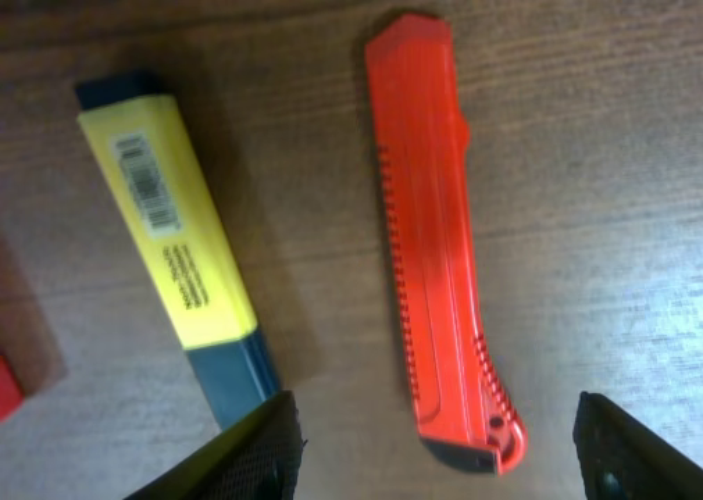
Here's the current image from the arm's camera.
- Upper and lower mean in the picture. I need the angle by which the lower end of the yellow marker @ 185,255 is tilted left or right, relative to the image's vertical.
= 22 degrees right
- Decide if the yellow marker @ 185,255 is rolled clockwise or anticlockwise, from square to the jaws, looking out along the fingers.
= anticlockwise
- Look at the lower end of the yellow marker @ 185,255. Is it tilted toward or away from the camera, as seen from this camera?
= away
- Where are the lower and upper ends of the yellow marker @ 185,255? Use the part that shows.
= 251,414 and 112,75
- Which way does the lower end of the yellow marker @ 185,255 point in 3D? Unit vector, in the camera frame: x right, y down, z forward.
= (0.27, 0.93, 0.25)
